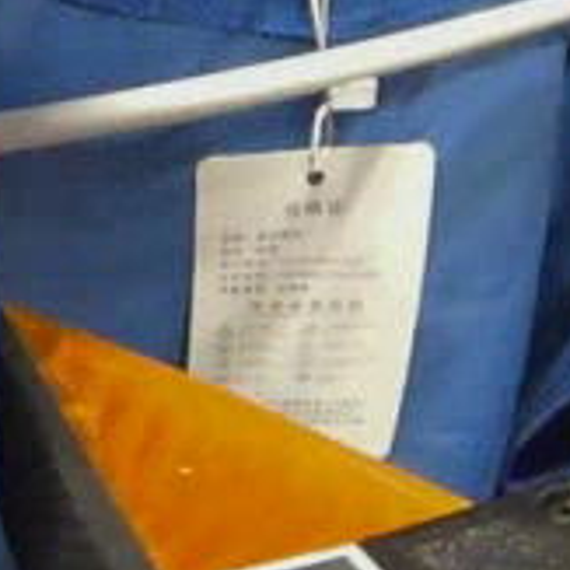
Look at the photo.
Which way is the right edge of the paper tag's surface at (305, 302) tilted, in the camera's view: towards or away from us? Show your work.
Normal (right, down, forward): x=0.12, y=0.52, z=-0.84
Result: away
